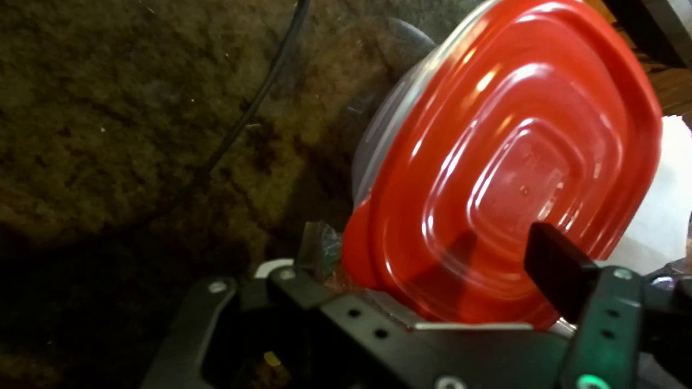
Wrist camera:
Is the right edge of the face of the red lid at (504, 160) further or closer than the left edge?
further
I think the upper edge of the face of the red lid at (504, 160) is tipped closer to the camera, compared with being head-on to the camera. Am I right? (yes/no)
yes
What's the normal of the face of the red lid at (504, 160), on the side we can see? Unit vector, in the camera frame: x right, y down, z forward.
x=0.39, y=0.27, z=-0.88
